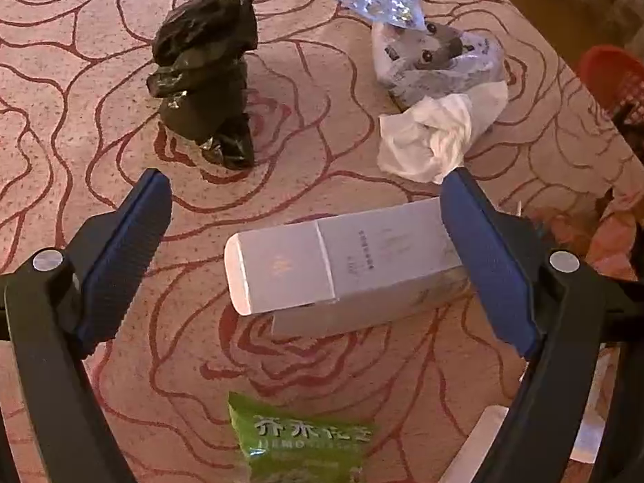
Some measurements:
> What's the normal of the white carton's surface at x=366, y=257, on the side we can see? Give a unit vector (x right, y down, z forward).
[0.24, -0.26, -0.94]
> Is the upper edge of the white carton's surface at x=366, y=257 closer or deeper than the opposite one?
deeper
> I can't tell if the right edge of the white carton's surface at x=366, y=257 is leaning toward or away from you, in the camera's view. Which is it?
away
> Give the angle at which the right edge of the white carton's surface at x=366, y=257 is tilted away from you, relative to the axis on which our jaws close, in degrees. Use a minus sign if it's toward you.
11
